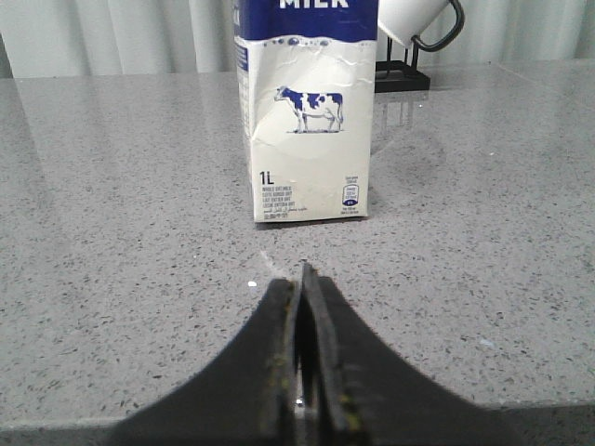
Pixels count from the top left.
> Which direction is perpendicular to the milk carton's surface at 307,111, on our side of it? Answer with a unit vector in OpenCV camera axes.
x=0.09, y=0.45, z=-0.89
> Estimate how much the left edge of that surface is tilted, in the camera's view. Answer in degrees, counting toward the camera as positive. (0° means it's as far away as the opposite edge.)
6
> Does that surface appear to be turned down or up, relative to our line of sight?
down
